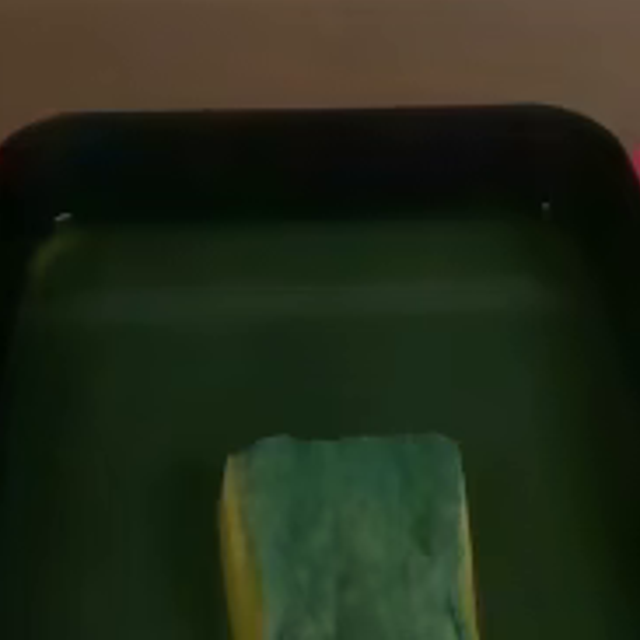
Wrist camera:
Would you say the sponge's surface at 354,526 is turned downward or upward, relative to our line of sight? up
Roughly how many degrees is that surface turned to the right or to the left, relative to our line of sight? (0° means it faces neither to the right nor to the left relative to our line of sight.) right by 4 degrees
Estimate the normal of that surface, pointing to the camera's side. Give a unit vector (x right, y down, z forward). [0.04, -0.68, -0.73]
